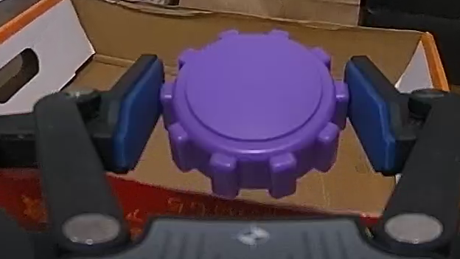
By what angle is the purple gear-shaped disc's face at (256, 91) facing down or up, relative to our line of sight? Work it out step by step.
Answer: Normal (right, down, forward): x=-0.01, y=-0.53, z=-0.85
Result: up by 36°
